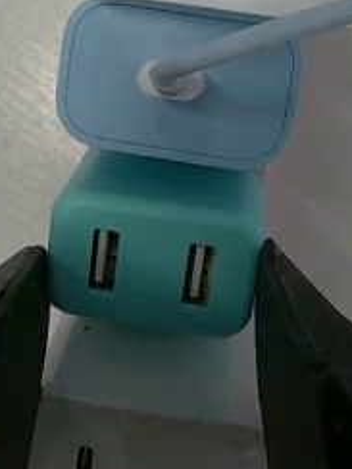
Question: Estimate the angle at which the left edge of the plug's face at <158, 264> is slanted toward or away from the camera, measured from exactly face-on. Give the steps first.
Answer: Normal (right, down, forward): [-0.11, 0.35, -0.93]
Result: 8° away from the camera

